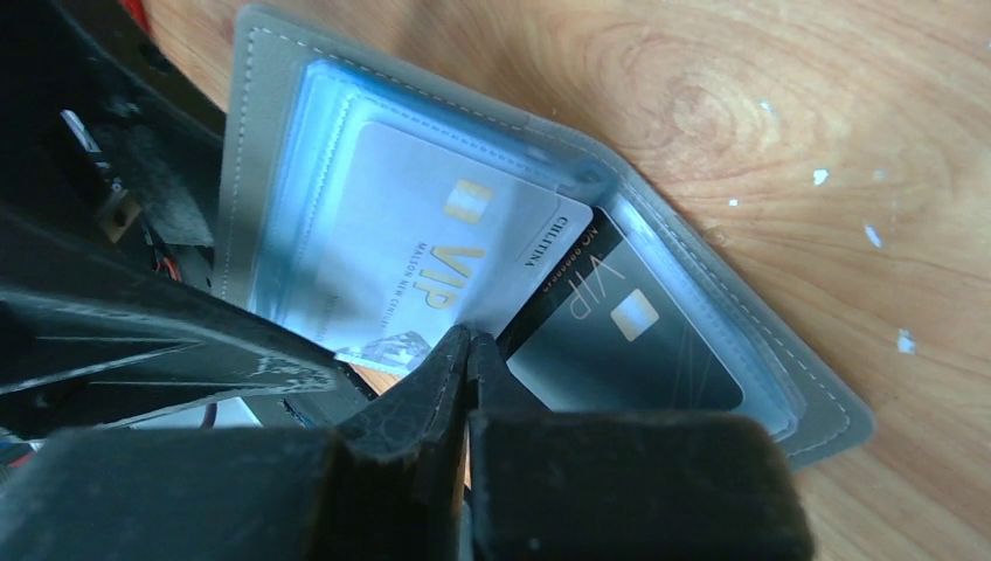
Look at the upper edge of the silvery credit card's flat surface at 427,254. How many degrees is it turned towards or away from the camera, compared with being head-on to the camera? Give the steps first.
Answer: Normal (right, down, forward): (-0.03, 0.71, -0.70)
Result: towards by 43 degrees
